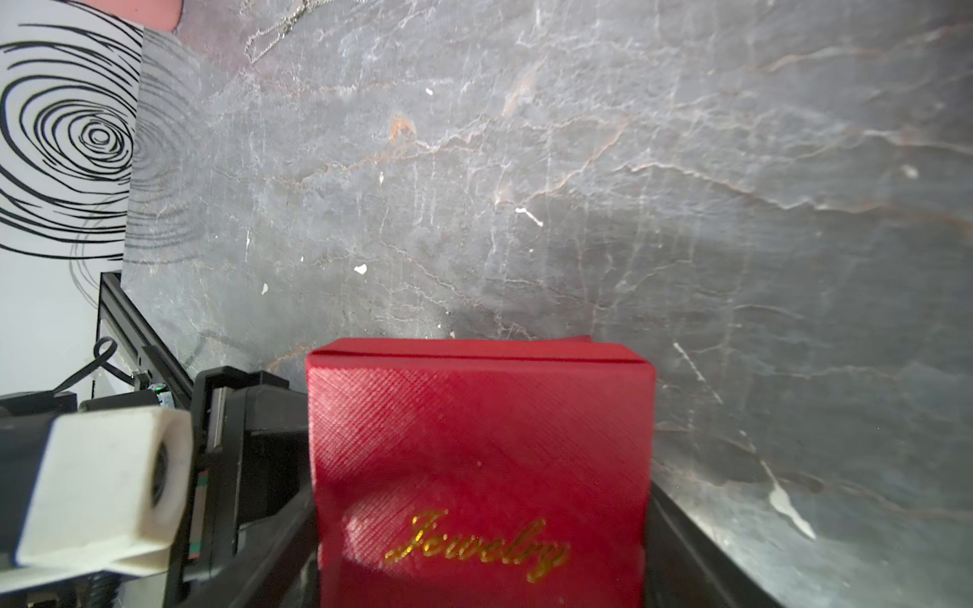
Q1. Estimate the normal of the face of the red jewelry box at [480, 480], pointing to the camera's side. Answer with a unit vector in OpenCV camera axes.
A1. x=0.00, y=0.09, z=-1.00

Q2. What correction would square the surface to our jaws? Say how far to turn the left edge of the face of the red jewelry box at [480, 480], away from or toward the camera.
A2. Turn it 1° toward the camera

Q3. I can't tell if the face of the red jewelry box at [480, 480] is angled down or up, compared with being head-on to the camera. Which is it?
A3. Down

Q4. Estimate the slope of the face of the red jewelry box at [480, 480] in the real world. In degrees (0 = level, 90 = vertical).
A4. 30°

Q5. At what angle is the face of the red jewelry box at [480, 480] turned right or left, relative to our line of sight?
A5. 1° left

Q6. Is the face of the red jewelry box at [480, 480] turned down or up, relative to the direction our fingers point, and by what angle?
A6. 21° up

